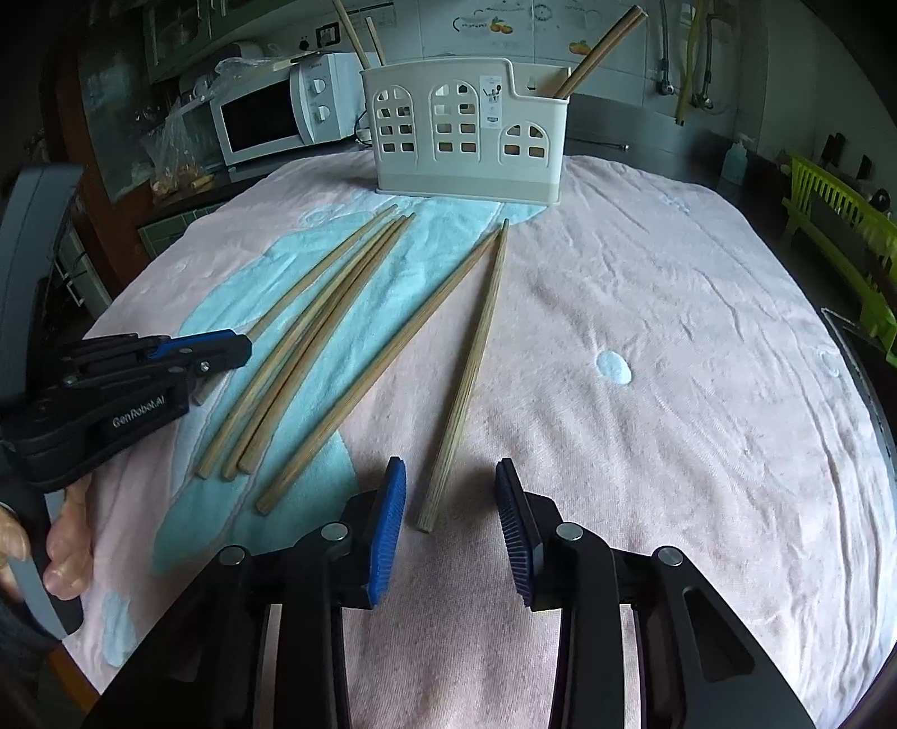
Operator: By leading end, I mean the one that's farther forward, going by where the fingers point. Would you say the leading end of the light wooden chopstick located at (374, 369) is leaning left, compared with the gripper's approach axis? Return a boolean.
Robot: false
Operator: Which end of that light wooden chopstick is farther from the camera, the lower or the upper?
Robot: the upper end
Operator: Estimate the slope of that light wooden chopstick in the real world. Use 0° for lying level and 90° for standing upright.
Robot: 0°
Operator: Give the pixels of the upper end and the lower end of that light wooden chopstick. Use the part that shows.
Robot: (498, 233) and (261, 513)
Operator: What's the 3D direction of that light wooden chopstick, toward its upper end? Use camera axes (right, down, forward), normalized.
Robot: [0.48, -0.67, 0.56]
